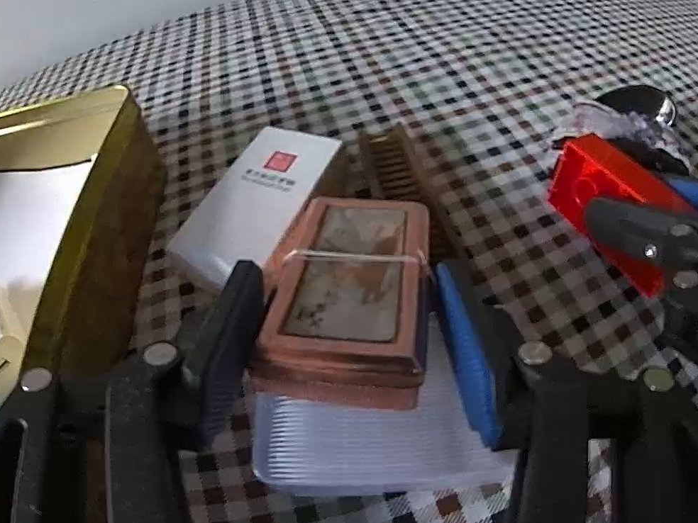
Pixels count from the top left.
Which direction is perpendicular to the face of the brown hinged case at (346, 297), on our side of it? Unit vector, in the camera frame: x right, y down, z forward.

x=-0.07, y=-0.69, z=-0.72

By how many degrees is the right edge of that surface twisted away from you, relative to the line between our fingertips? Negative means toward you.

-5

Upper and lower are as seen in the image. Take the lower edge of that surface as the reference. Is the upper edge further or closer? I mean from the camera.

further

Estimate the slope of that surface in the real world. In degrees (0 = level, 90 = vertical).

9°

